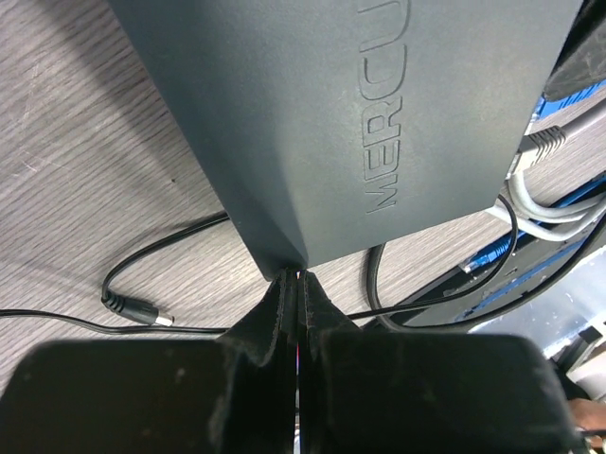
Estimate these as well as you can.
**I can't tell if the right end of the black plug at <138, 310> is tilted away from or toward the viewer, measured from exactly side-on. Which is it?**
away

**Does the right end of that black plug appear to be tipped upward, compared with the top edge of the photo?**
nope

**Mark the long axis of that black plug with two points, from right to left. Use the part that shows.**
<173, 322> and <103, 298>

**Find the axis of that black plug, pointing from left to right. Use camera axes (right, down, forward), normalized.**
x=0.47, y=0.45, z=0.76

